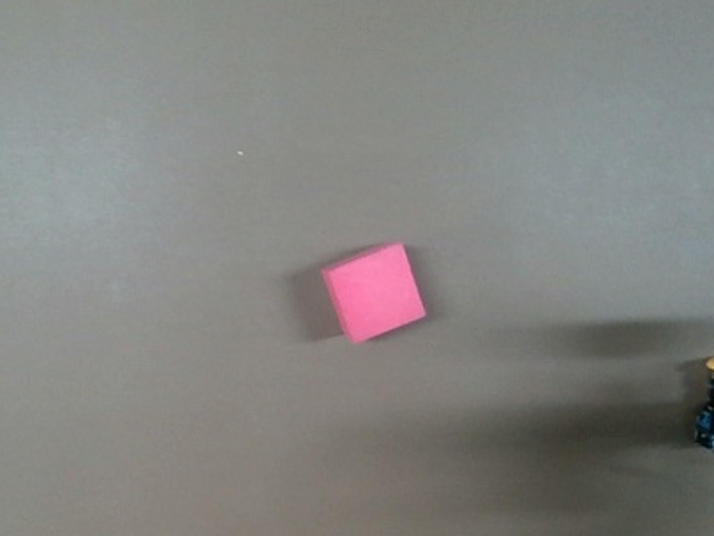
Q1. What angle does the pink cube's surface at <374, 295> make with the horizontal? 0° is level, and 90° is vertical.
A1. 0°

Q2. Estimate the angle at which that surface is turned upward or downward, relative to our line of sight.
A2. 4° down

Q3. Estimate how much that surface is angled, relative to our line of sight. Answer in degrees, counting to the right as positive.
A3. 9

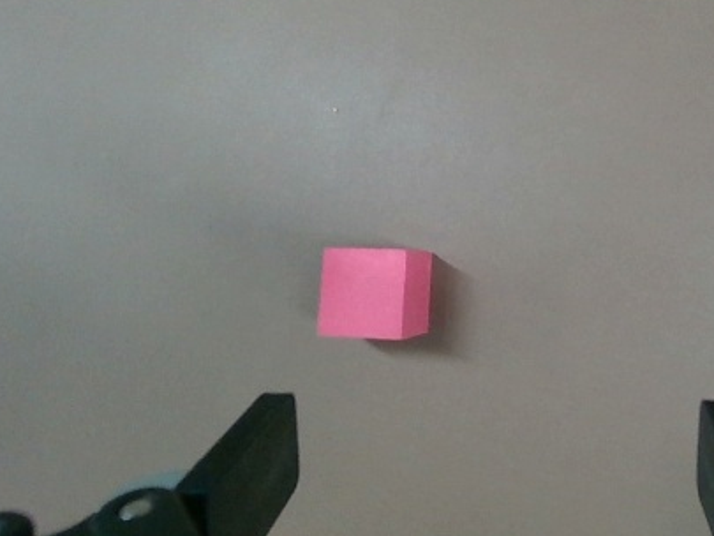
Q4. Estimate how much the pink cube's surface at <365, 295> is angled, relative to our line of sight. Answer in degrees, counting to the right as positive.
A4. -23

